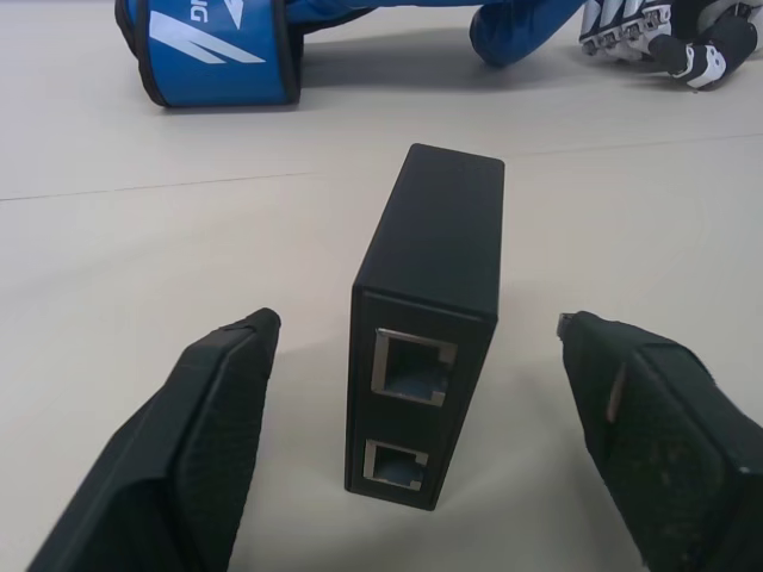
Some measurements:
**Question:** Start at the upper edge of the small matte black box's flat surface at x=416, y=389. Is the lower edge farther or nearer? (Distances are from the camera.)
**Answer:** Farther.

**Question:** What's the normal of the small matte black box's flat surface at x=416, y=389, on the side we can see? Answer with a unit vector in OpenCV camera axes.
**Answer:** (-0.19, 0.51, -0.84)

